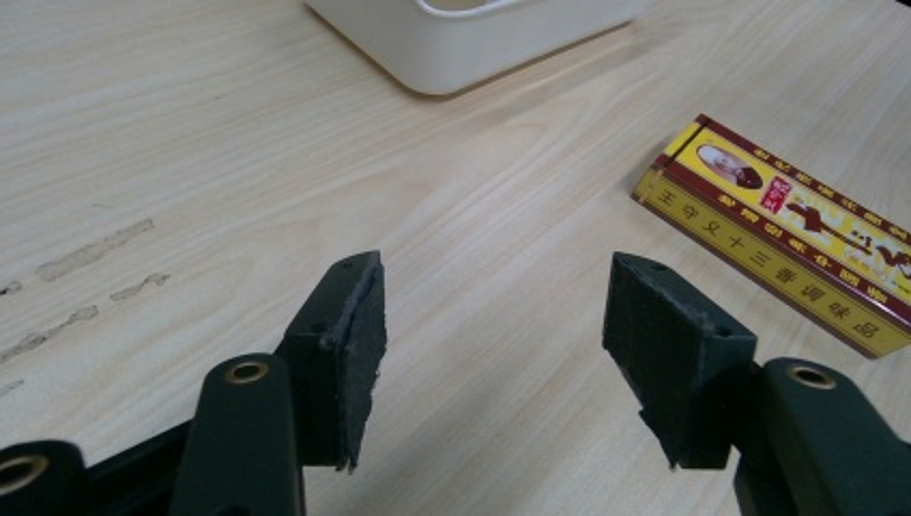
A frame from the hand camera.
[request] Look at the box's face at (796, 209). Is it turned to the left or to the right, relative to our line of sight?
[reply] right
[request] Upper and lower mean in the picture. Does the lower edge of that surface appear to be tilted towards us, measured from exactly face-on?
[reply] yes
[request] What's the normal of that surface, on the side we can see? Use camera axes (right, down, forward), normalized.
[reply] (0.13, -0.58, -0.80)
